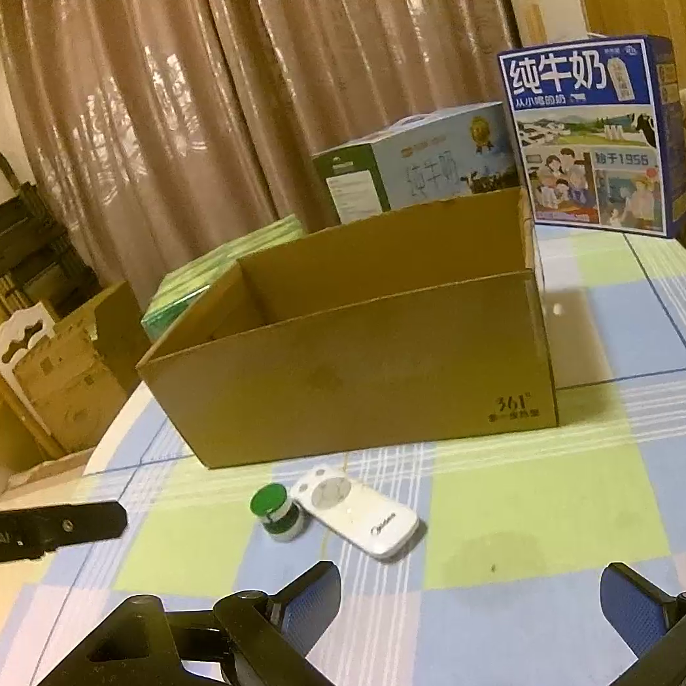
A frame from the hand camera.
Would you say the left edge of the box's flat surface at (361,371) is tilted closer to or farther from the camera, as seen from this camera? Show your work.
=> Normal (right, down, forward): (-0.26, 0.55, -0.79)
Result: farther
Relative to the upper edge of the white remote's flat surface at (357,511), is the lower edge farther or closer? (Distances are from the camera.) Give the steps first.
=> Normal (right, down, forward): (-0.40, -0.82, -0.42)
Result: closer
